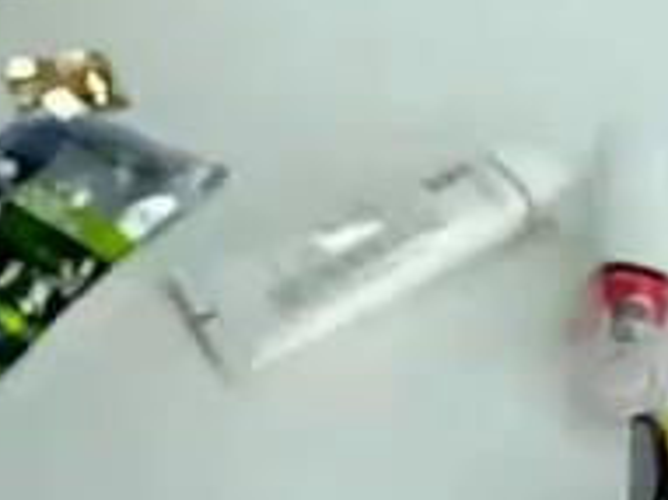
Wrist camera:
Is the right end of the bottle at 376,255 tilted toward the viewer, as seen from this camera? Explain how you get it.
Ends: right 557,161; left 189,338
Axis, left to right (right, down, forward): x=0.85, y=-0.39, z=0.35
Result: nope
